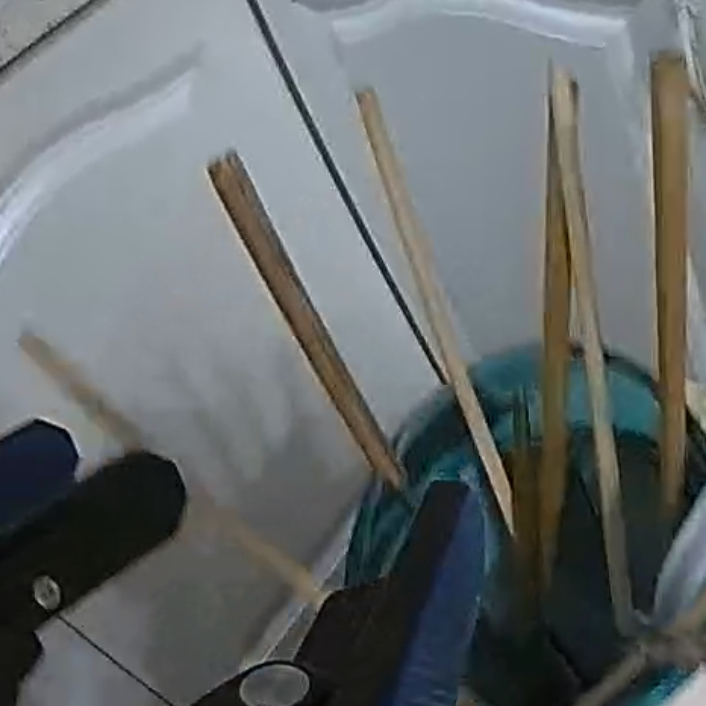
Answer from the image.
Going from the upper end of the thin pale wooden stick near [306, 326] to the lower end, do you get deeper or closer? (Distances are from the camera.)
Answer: deeper
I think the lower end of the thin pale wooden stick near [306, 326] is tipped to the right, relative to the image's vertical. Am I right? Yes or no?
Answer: yes
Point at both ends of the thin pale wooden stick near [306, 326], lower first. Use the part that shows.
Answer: [400, 490] and [220, 158]
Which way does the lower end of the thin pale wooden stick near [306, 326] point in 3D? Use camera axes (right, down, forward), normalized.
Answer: x=0.47, y=0.86, z=0.20
